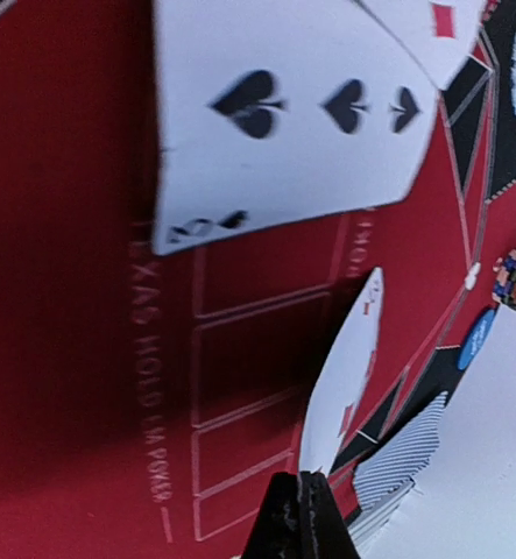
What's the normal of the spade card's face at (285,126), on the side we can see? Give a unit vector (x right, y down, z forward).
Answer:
[0.60, 0.48, -0.65]
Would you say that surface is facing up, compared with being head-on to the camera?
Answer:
Nope.
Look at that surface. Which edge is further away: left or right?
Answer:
Right.
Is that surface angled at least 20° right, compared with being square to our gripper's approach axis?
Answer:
Yep.
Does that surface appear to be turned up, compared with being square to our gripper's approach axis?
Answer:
Nope.
